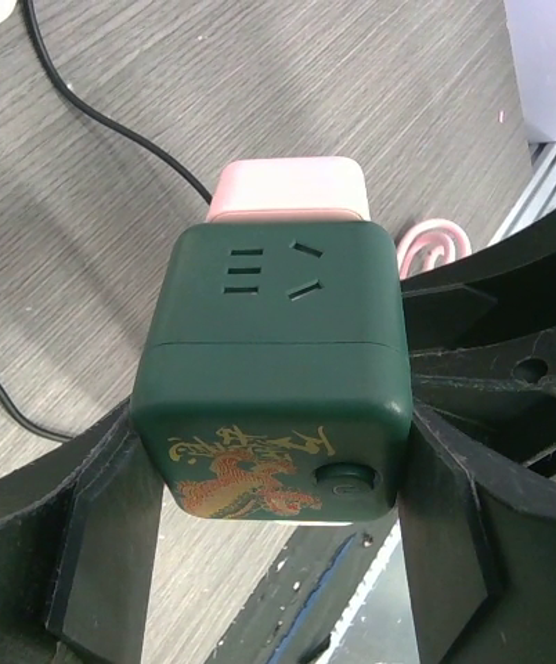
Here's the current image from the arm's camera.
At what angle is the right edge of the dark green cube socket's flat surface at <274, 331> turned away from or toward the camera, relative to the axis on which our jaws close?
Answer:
Toward by 3 degrees.
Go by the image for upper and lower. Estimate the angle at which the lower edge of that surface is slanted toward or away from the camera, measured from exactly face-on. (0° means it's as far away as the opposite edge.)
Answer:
Toward by 41 degrees.
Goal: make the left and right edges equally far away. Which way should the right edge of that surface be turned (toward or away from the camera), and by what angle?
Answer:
Turn it away from the camera by 5 degrees.
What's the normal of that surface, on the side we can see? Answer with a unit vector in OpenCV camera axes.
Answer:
x=-0.06, y=-0.65, z=-0.76
